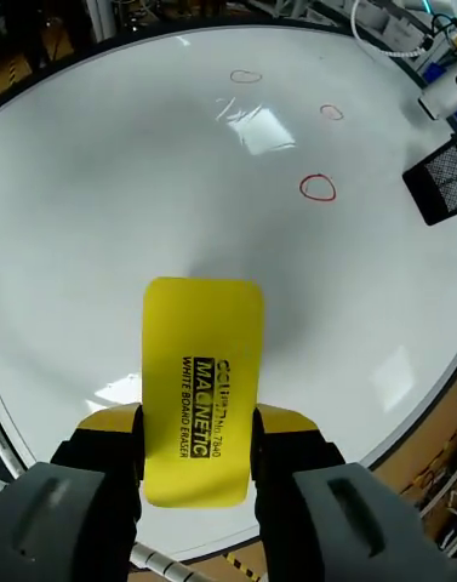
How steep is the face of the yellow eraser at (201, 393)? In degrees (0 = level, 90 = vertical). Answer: 2°
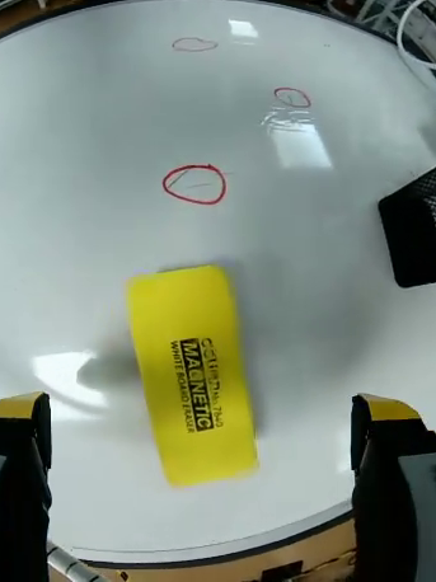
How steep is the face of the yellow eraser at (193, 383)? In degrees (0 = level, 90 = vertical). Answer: 1°
